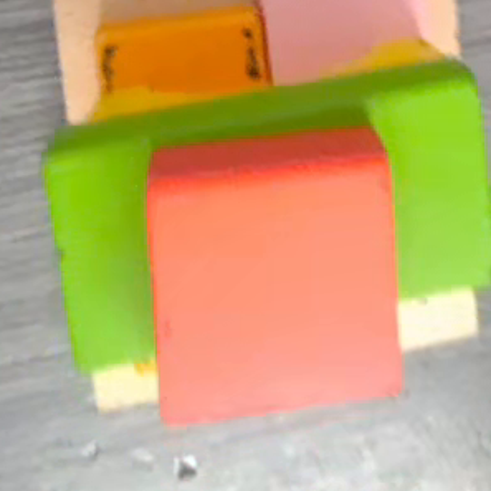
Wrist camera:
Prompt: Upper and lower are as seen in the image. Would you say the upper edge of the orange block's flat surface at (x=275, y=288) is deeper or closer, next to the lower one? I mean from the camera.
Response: closer

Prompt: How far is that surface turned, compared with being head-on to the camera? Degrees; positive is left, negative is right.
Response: -5

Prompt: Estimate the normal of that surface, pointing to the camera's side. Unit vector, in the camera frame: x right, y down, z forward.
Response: (0.06, 0.32, -0.94)

